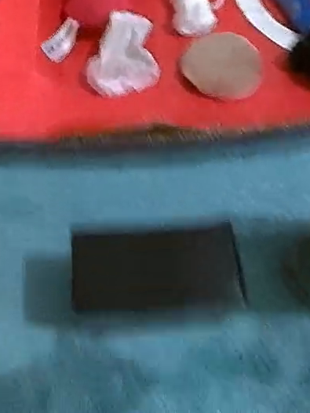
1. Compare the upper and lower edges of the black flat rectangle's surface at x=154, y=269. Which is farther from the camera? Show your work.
Normal (right, down, forward): (0.06, -0.36, -0.93)
Result: Upper.
